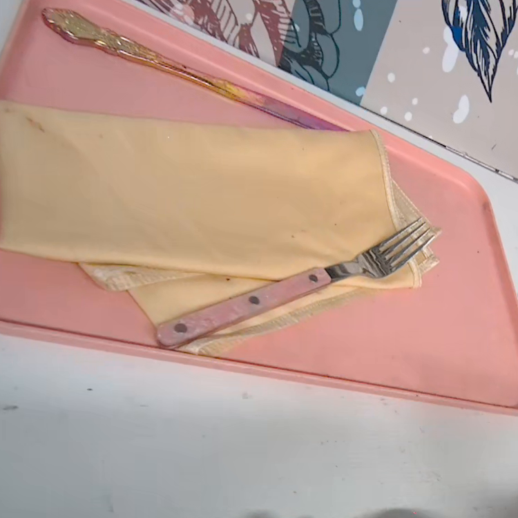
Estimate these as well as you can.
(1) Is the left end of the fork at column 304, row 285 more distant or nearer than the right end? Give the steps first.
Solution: Ends: left column 156, row 338; right column 439, row 236
Axis, right to left (right, down, forward): x=-0.79, y=0.25, z=-0.56
Result: nearer
